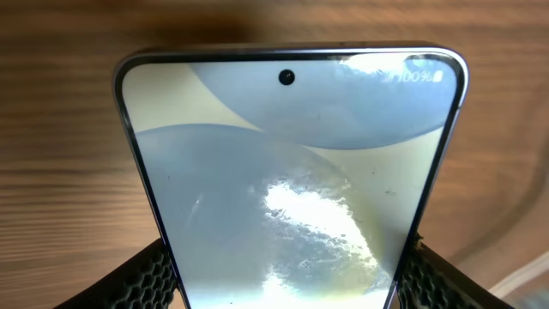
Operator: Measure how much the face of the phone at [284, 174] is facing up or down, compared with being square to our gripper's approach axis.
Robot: 4 degrees down
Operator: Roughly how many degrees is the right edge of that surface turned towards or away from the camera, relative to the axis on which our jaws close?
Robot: 1 degree towards
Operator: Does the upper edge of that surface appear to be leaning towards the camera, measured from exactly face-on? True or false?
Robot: True
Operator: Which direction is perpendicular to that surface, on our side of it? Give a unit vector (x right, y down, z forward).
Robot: (-0.02, 0.49, -0.87)
